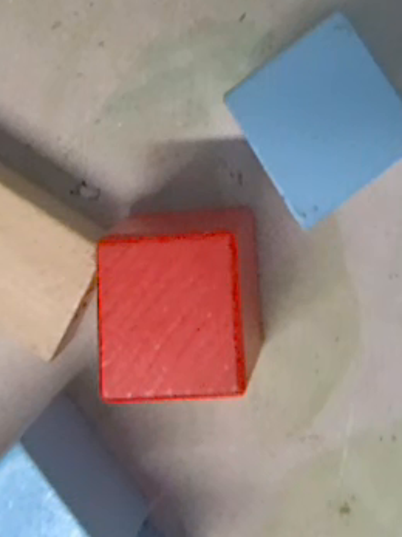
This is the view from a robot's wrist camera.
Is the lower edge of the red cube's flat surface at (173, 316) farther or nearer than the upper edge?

farther

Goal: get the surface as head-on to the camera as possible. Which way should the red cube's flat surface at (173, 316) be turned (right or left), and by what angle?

turn it 10° right

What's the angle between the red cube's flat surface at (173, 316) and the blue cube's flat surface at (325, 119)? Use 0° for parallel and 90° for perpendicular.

0°

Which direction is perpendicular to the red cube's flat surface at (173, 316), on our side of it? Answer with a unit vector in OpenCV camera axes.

[-0.14, 0.21, -0.97]

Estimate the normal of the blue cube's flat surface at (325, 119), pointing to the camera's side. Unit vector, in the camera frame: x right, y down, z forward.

[-0.14, 0.21, -0.97]

